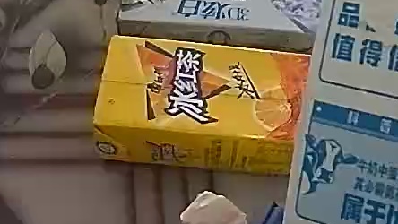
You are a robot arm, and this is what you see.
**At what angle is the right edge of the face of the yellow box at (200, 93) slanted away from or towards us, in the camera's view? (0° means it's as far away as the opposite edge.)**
away from us by 4 degrees

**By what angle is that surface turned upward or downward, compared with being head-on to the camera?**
upward by 32 degrees

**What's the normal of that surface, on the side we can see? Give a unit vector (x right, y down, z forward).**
(0.05, -0.51, -0.86)

